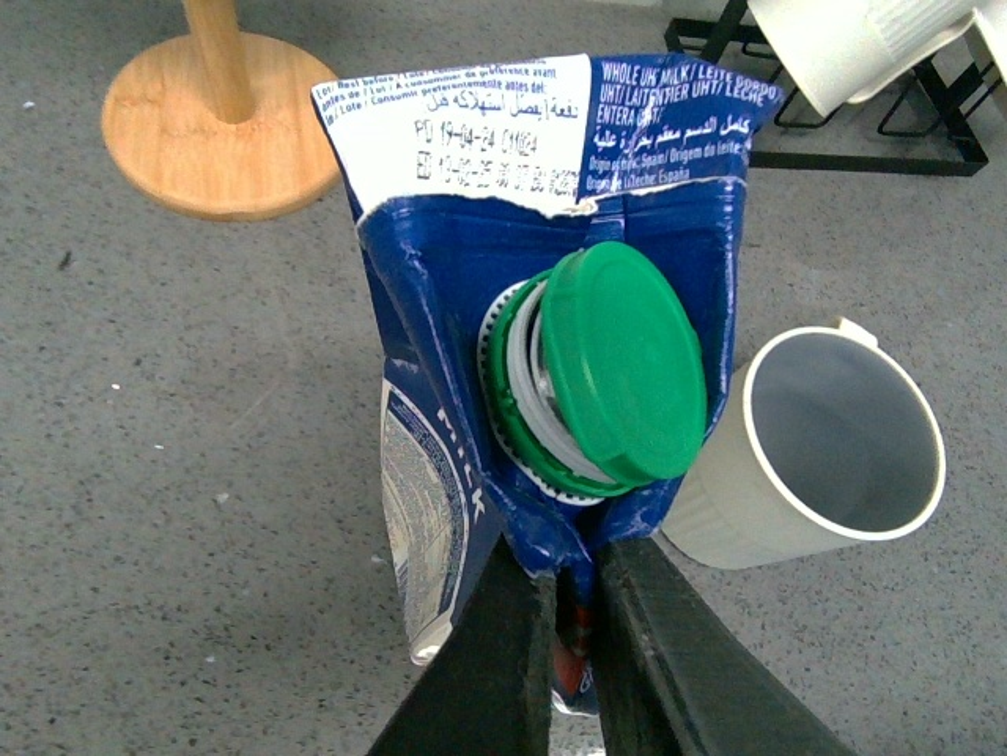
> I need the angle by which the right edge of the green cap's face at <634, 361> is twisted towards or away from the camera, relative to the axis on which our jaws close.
37° away.
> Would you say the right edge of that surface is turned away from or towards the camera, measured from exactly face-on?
Away.
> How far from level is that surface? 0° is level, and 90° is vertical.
28°.
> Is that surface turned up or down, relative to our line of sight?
Up.
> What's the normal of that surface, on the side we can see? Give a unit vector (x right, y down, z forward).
(0.63, -0.25, -0.74)
